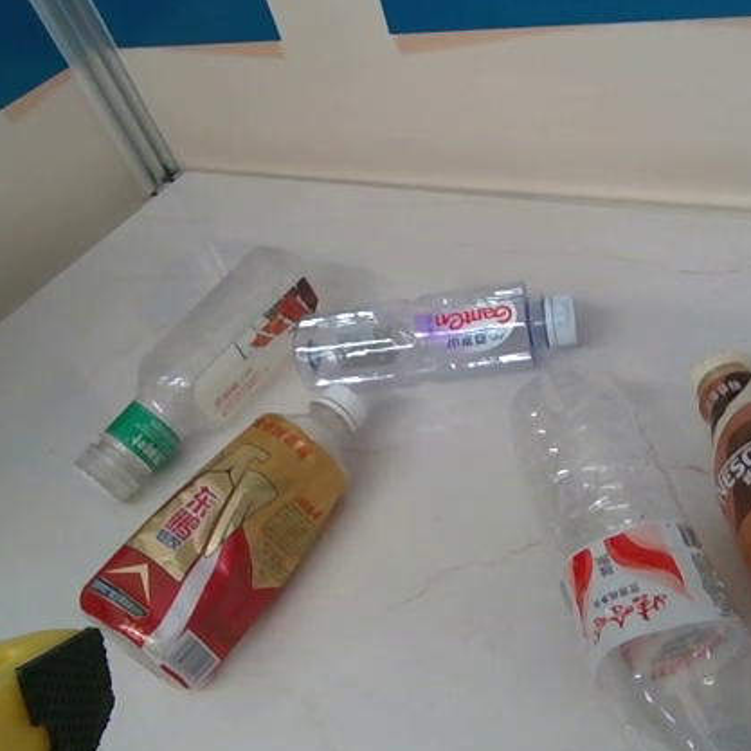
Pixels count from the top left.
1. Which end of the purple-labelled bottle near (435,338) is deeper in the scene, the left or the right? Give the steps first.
Ends: right (575,322); left (295,355)
Axis, left to right (right, down, forward): (0.93, -0.10, -0.34)
Result: Left.
